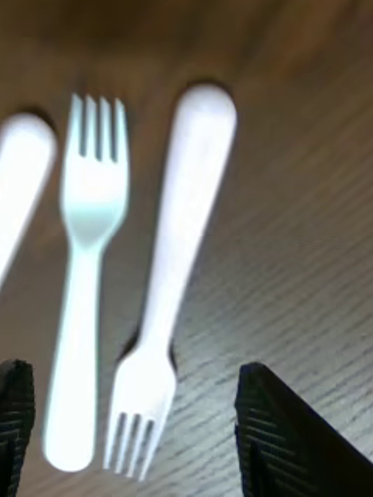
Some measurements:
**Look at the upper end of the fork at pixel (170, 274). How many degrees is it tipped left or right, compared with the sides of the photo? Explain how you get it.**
Ends: upper (214, 86); lower (124, 474)
Result: Right by 13°.

